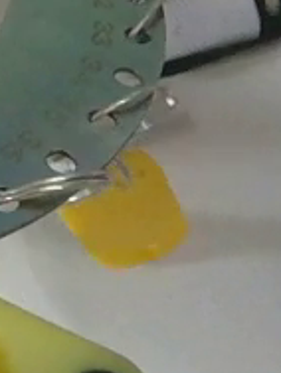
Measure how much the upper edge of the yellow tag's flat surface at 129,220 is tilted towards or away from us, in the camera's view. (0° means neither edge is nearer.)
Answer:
Towards by 6°
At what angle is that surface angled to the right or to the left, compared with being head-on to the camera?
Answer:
Right by 16°
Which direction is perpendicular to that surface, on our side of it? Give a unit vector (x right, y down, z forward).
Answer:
[0.29, 0.06, -0.96]
